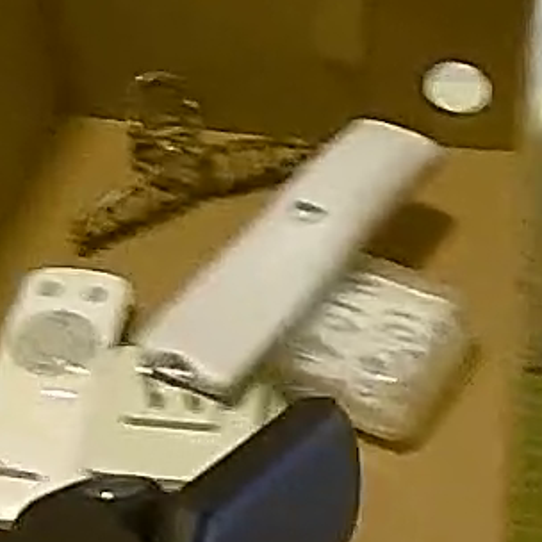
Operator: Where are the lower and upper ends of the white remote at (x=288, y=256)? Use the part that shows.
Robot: (x=166, y=391) and (x=412, y=121)
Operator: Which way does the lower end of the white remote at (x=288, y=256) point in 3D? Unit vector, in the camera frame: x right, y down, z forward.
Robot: x=-0.57, y=0.62, z=-0.54
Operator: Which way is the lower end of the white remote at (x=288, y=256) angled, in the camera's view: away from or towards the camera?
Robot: towards
